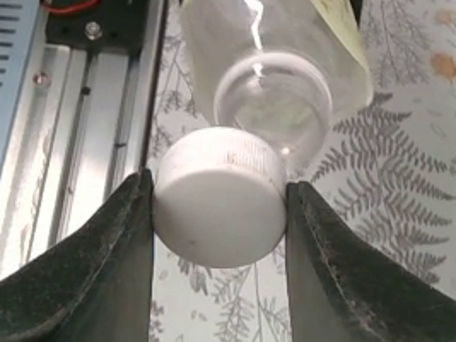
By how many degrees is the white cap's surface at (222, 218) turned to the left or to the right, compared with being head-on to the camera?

1° left

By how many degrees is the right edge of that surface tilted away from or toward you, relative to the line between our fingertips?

0°

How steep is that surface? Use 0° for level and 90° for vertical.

56°

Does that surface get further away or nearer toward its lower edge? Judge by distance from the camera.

further away

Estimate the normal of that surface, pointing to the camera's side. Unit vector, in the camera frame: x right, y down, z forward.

x=0.00, y=0.55, z=-0.83

